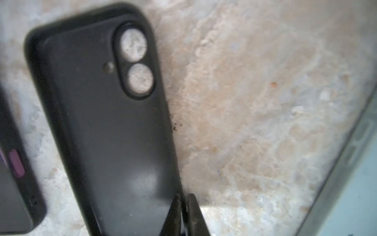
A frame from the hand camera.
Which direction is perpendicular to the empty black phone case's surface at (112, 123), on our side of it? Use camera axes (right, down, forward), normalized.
(-0.02, 0.15, -0.99)
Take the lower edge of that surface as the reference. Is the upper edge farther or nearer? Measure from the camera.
Nearer.
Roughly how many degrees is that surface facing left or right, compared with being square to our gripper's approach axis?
Left by 5 degrees.
